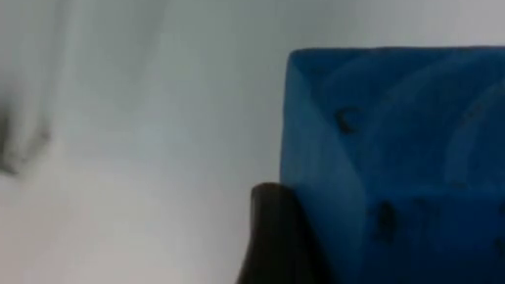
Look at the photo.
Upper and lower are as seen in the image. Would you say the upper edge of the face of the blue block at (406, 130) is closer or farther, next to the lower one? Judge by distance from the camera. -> Farther.
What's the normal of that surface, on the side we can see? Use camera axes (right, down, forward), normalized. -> (0.00, -0.86, -0.51)
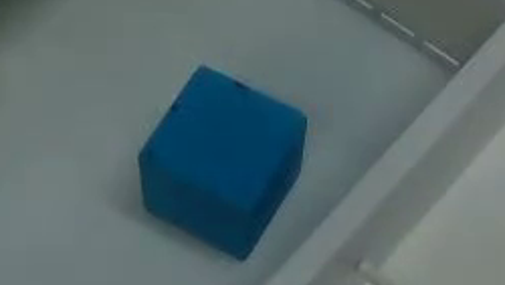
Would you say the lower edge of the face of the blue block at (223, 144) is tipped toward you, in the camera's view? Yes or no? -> Yes.
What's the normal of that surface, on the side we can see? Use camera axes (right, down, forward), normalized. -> (-0.03, -0.50, -0.87)
